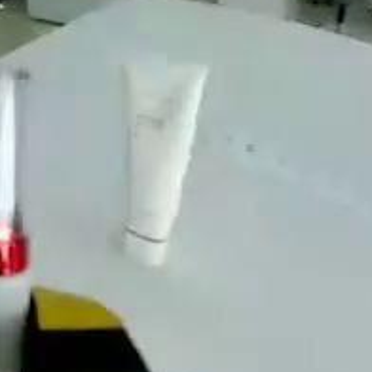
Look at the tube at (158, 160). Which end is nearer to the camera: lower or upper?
The upper end.
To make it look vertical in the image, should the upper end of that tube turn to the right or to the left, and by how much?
Turn it 6 degrees to the left.
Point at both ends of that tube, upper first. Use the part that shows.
(165, 56) and (141, 264)
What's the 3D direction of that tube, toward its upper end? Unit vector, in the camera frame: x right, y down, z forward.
[0.14, -0.80, -0.59]
